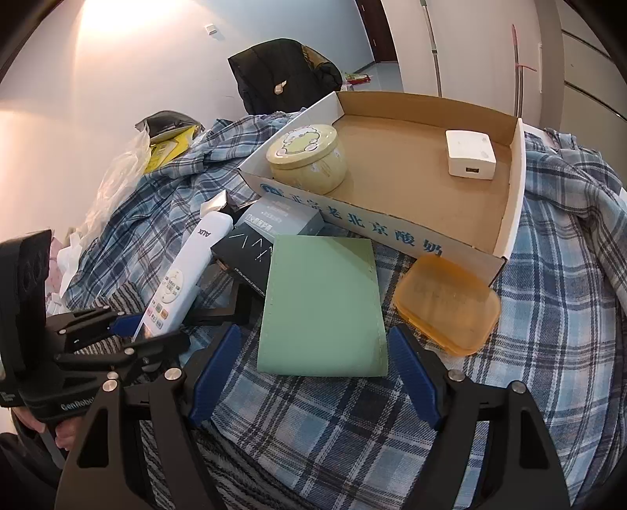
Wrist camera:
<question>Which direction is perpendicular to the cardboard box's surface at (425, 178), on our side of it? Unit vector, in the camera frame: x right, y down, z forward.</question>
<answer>[-0.34, -0.52, -0.79]</answer>
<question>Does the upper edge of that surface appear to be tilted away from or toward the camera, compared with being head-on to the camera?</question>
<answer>away</answer>
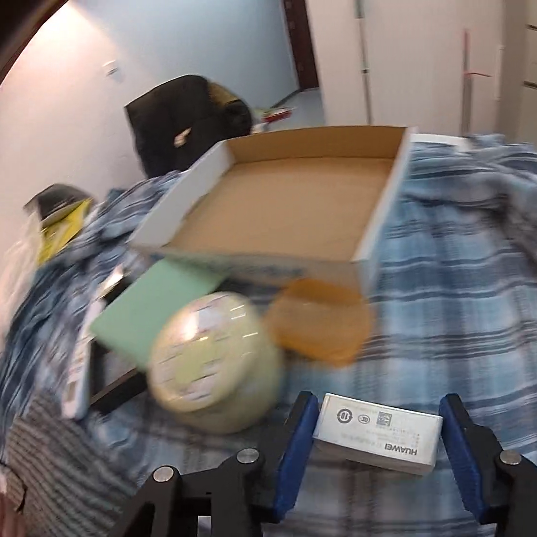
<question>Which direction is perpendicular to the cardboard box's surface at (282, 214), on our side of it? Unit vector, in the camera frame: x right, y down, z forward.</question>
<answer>[-0.36, -0.63, -0.69]</answer>
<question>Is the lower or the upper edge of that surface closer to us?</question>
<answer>lower</answer>
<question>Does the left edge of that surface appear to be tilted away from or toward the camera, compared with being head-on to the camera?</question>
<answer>away</answer>
